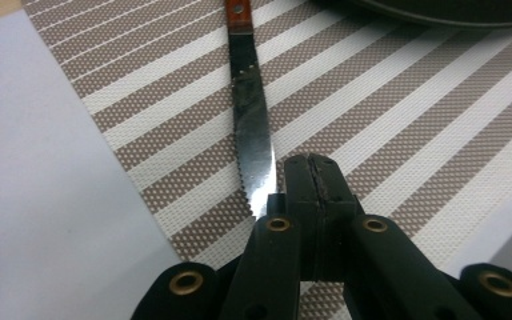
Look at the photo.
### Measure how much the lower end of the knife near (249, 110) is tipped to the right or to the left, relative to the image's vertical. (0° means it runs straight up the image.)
7° to the right

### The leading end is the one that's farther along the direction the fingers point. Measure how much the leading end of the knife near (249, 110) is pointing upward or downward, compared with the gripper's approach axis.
50° upward

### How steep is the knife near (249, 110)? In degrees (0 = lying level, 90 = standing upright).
1°

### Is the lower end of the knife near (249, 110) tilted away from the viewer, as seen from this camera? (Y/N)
N

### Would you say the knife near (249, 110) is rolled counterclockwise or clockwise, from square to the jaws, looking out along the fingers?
Counterclockwise

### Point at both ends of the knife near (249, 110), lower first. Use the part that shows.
(261, 208) and (236, 0)

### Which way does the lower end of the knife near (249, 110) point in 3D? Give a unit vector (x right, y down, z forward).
(0.11, 0.91, -0.40)

